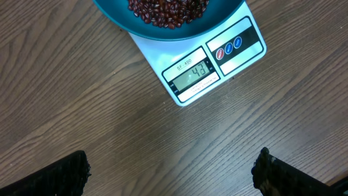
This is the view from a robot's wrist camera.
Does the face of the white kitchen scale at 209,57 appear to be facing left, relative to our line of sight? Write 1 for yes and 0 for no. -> 0
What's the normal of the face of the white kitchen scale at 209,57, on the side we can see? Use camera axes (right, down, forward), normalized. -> x=0.07, y=0.27, z=-0.96
